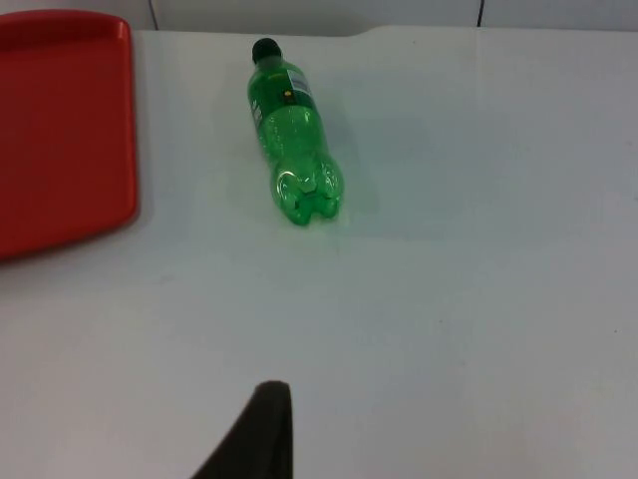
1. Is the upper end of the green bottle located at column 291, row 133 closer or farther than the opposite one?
farther
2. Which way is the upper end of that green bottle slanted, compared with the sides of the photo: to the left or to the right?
left
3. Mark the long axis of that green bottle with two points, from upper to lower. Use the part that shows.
column 263, row 38 and column 316, row 221
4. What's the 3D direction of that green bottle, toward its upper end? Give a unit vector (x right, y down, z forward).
x=-0.23, y=-0.79, z=0.57
